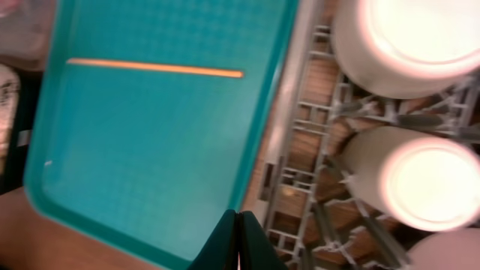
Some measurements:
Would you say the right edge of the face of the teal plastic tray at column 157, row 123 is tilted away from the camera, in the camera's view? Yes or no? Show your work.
Normal (right, down, forward): x=-0.21, y=0.05, z=-0.98
Result: No.
